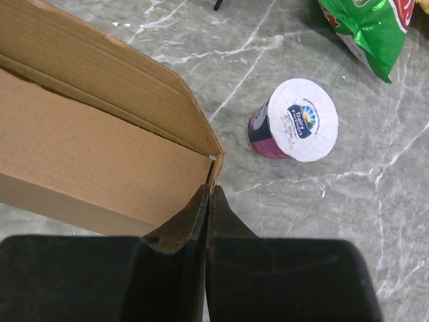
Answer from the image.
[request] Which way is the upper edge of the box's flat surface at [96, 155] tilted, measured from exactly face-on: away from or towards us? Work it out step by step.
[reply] Normal (right, down, forward): (0.30, -0.16, -0.94)
Result: Away.
